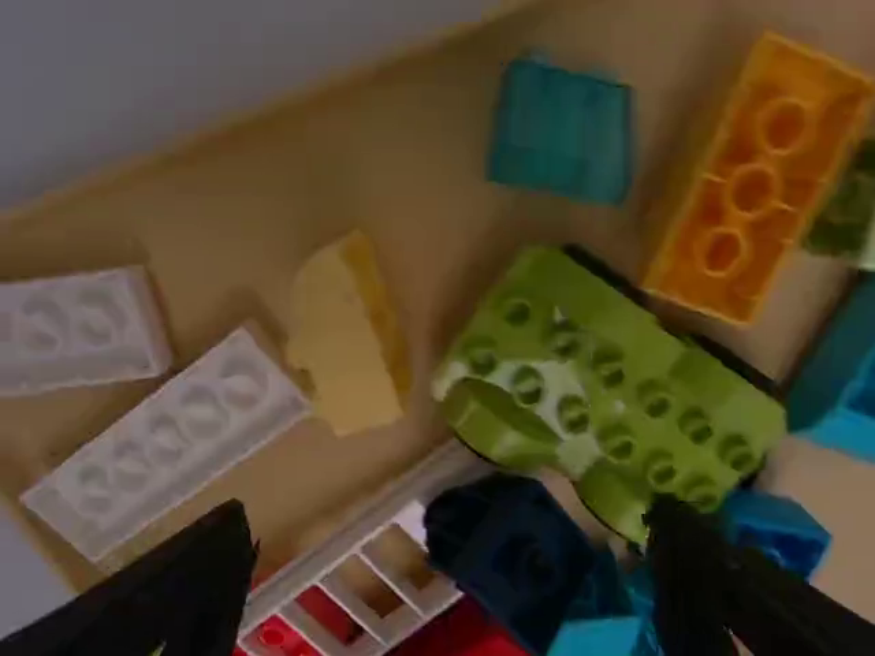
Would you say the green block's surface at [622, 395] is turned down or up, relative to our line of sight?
down
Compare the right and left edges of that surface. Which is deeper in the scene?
right
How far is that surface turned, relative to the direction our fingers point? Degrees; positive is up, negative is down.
11
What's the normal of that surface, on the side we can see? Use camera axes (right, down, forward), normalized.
x=0.08, y=0.25, z=-0.96
